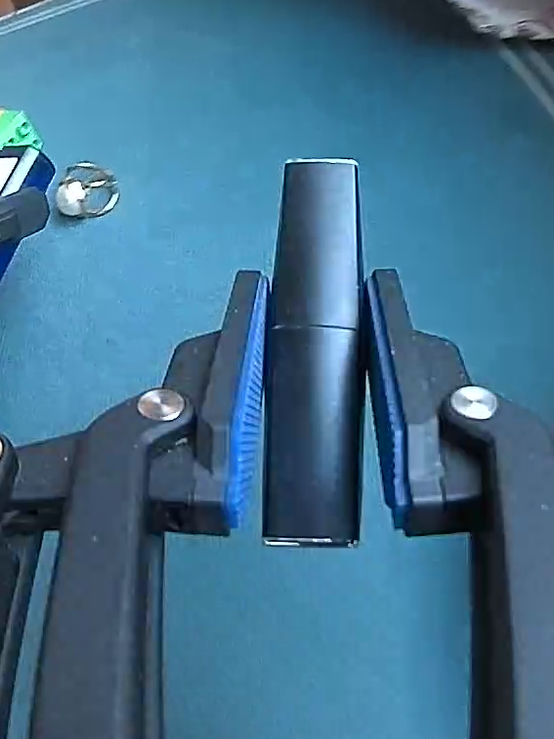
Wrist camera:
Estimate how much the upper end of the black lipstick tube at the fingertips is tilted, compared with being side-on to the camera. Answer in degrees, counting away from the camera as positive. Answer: 19
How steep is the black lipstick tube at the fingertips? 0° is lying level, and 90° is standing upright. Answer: 11°
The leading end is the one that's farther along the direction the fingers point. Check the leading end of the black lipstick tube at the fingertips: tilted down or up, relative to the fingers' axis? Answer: up
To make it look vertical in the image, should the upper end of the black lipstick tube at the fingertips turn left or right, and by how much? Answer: turn it 1° left
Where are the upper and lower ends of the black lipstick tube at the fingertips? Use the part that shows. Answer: (x=319, y=160) and (x=309, y=546)
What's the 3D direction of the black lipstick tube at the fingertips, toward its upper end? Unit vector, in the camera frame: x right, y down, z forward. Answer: x=0.05, y=-0.96, z=0.26
